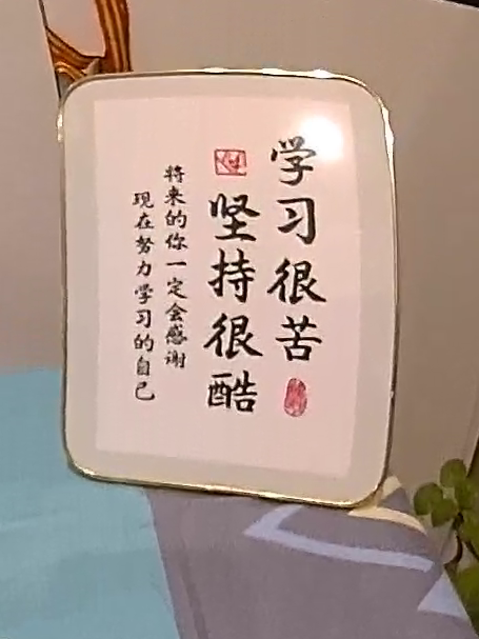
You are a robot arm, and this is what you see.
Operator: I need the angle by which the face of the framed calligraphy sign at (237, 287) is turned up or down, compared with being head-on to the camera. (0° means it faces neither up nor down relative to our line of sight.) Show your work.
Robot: Normal (right, down, forward): (-0.03, -0.02, -1.00)
Result: Up by 4°
